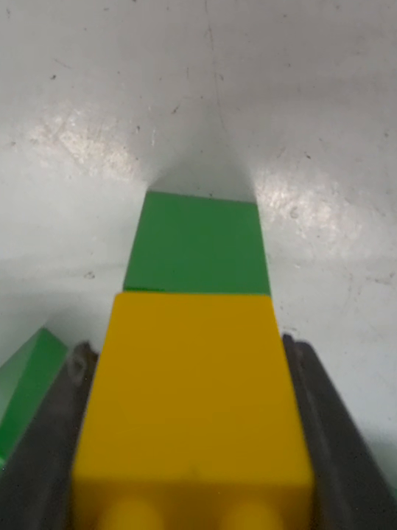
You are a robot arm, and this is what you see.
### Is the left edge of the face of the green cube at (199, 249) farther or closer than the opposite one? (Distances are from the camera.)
Closer.

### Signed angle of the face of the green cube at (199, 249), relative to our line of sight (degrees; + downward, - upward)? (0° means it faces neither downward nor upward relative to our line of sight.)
-48

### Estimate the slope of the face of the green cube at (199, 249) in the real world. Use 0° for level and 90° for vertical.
82°.

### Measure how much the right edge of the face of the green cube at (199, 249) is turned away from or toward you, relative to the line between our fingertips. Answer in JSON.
{"direction": "away", "degrees": 6}

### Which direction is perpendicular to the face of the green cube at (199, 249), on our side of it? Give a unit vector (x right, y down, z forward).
[0.12, -0.72, -0.68]

